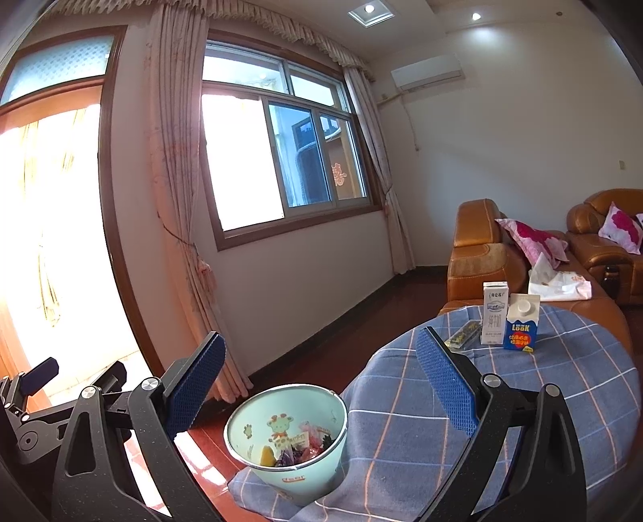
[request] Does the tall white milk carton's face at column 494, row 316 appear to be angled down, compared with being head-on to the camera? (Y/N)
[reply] Y
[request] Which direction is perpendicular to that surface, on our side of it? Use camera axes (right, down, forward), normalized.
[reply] (-0.56, 0.26, -0.79)
